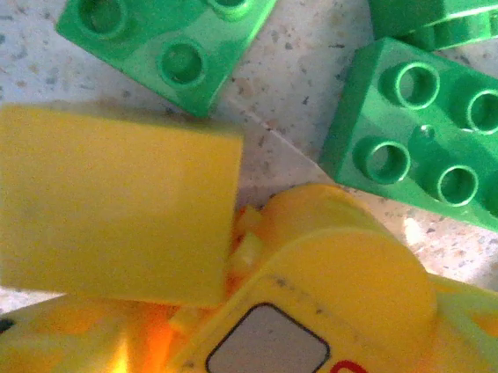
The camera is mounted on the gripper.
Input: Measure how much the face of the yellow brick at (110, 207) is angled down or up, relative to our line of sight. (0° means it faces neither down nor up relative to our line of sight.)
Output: 17 degrees down.
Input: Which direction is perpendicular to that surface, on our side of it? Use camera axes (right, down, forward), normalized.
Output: [0.03, 0.24, -0.97]
